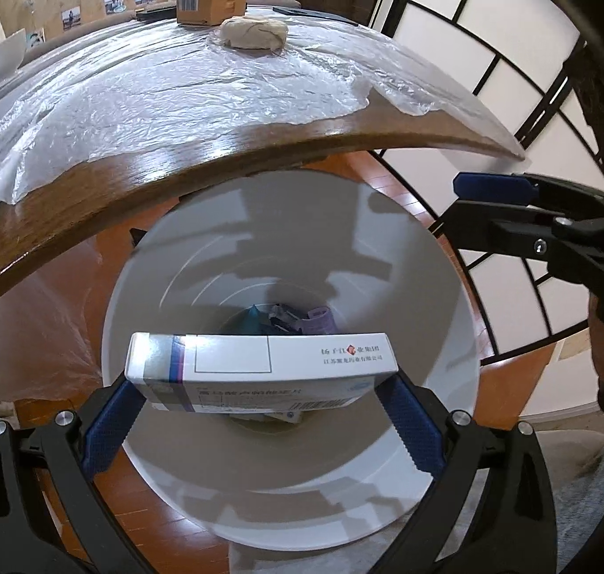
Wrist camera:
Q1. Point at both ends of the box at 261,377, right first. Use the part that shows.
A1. 397,364 and 124,374

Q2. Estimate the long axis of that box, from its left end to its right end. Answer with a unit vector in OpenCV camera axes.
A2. x=0.96, y=0.00, z=0.27

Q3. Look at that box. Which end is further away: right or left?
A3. The right end

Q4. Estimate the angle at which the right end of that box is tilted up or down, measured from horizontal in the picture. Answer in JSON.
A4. {"direction": "up", "degrees": 2}

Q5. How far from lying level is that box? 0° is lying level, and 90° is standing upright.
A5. 1 degree

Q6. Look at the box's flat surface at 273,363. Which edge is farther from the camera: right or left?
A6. The right edge

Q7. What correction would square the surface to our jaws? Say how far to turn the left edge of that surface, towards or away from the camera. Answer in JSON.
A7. {"turn": "away", "degrees": 6}

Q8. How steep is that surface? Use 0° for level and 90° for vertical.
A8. 15 degrees

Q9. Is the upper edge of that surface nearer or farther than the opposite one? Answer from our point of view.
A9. Farther

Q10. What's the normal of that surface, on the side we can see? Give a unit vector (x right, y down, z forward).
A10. x=0.25, y=-0.59, z=-0.77

